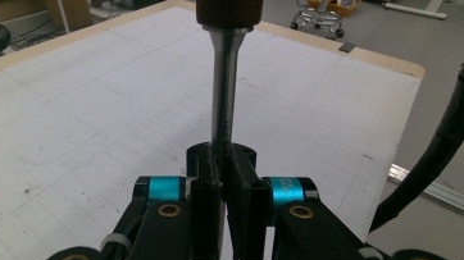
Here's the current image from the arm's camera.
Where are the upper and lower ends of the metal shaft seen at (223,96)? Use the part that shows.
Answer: (226,27) and (221,159)
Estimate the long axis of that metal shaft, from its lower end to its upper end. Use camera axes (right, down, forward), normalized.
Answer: (0.04, -0.98, -0.20)
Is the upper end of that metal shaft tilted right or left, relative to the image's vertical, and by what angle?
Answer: right by 2 degrees
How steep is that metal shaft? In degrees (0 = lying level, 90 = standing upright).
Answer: 62 degrees
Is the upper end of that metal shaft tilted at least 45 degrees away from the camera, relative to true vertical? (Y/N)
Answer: N
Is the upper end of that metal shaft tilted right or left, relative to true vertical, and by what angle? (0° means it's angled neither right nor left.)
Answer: left by 5 degrees
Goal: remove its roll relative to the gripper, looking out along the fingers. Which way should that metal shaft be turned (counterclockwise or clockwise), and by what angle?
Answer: 0 degrees
